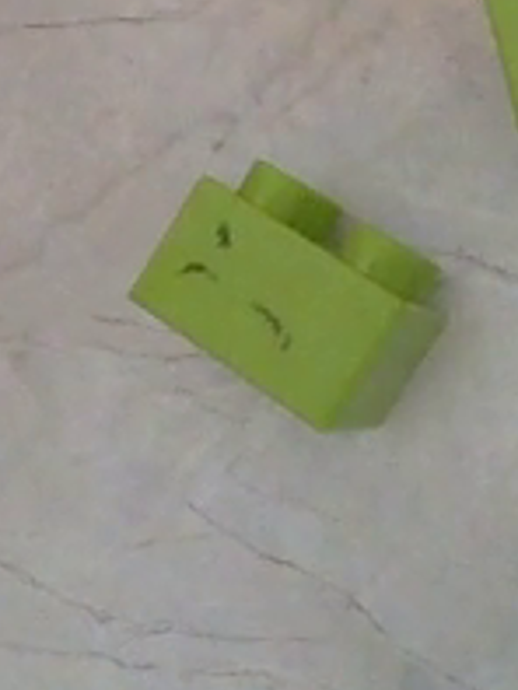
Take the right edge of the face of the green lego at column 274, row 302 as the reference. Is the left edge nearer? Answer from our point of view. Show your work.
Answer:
Normal (right, down, forward): [-0.29, -0.01, -0.96]
Result: No
